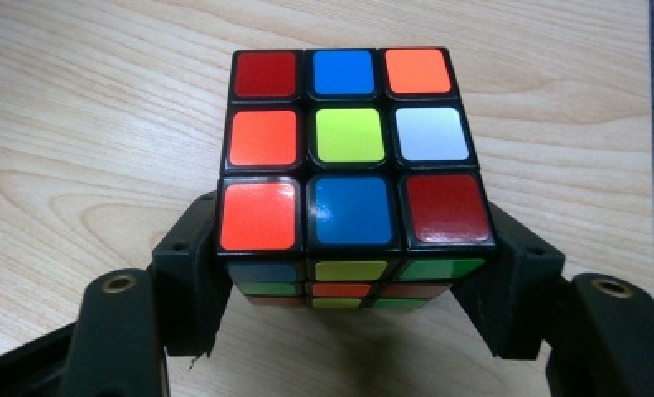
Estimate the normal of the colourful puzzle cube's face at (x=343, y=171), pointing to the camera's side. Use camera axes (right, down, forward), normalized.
[0.05, -0.40, -0.91]
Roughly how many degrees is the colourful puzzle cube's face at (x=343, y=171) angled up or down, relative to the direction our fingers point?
42 degrees up.
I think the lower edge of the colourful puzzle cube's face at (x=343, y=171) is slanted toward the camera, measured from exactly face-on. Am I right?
Yes.
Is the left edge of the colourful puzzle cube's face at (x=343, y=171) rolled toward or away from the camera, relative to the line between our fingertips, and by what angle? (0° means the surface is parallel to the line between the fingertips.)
1 degree away.
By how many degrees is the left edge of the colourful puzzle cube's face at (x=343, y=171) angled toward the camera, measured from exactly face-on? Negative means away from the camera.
6
